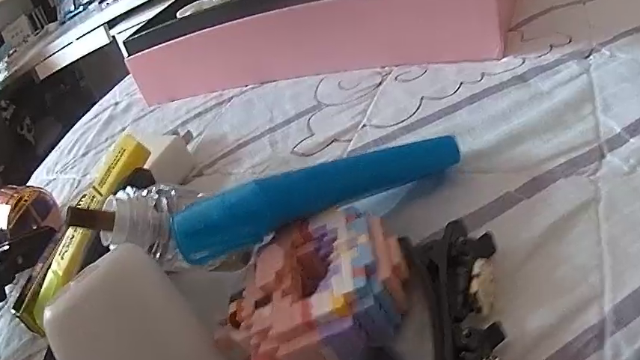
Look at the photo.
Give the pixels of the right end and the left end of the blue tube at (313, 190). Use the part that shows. (458, 145) and (174, 241)
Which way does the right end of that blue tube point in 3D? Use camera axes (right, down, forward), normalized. x=0.91, y=-0.28, z=0.31
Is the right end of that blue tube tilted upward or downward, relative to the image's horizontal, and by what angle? 19° up.
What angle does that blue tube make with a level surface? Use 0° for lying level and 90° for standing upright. 17°.
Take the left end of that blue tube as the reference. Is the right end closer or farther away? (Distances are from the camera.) Farther away.
